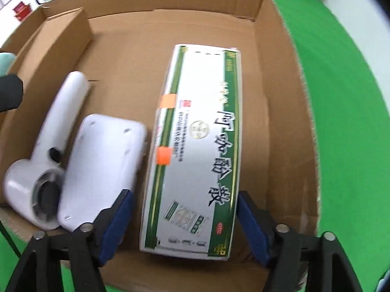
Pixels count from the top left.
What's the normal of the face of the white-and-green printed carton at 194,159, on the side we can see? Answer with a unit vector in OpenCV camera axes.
x=0.05, y=-0.23, z=-0.97
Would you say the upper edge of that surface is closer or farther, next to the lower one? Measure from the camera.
farther
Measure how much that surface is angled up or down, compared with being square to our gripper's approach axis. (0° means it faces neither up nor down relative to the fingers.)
up by 28°
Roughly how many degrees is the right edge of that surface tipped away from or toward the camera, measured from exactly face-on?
away by 3°
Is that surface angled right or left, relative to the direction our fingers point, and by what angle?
left by 1°
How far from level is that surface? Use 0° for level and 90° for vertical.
6°
